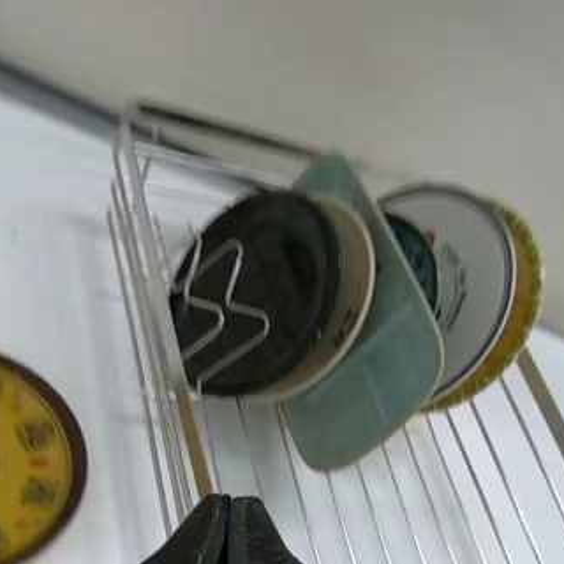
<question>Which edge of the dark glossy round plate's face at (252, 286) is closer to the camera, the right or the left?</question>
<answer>Right</answer>
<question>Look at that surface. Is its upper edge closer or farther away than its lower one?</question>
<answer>Farther away</answer>
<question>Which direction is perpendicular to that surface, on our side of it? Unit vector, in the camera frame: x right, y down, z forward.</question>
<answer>x=-0.56, y=-0.37, z=-0.74</answer>
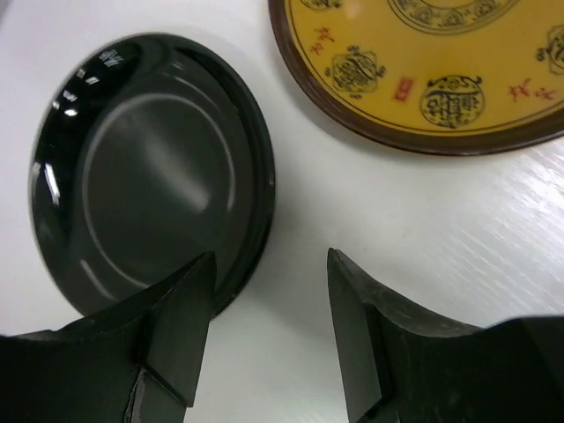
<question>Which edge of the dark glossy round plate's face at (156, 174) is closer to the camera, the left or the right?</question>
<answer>Right</answer>
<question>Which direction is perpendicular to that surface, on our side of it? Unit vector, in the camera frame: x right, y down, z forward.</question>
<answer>x=-0.33, y=0.03, z=-0.94</answer>
